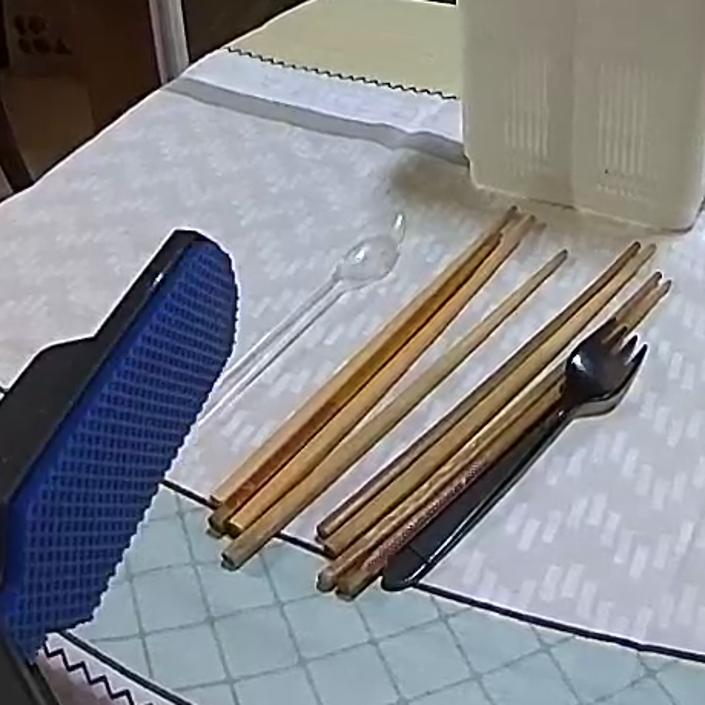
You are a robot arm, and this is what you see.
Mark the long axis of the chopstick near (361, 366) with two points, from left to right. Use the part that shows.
(205, 515) and (517, 212)
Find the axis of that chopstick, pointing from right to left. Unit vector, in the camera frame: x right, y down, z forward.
[-0.61, 0.59, -0.52]
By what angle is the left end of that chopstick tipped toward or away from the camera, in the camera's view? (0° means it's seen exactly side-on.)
33 deg toward the camera.
